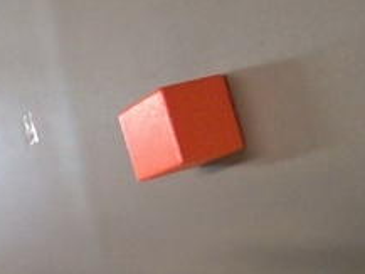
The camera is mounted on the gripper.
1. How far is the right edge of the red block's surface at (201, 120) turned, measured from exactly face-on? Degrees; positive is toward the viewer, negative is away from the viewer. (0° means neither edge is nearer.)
-37
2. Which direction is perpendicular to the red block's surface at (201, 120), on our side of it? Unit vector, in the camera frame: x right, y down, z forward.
x=0.57, y=-0.19, z=-0.80
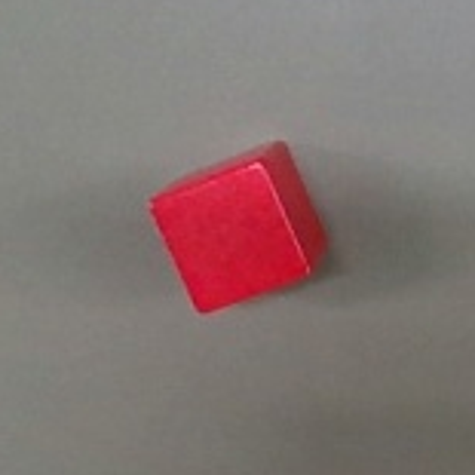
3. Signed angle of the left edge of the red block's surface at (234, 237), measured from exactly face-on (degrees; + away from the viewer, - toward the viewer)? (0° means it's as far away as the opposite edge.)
11
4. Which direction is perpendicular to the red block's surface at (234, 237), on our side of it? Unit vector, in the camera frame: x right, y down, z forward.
x=-0.18, y=0.17, z=-0.97
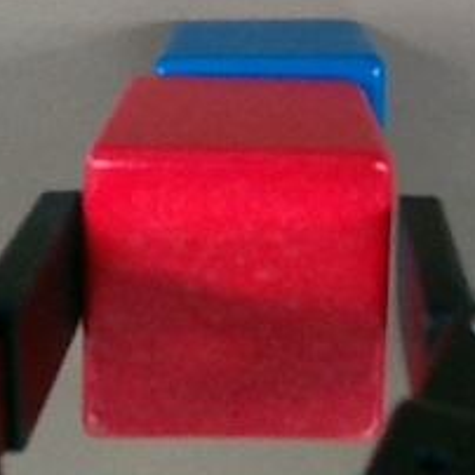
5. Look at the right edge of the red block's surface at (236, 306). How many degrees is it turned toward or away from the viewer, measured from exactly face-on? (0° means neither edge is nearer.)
toward the viewer by 5 deg
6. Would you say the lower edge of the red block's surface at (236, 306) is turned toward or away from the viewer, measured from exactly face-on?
away from the viewer
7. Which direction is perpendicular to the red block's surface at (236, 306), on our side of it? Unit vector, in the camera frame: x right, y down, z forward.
x=-0.07, y=0.41, z=-0.91
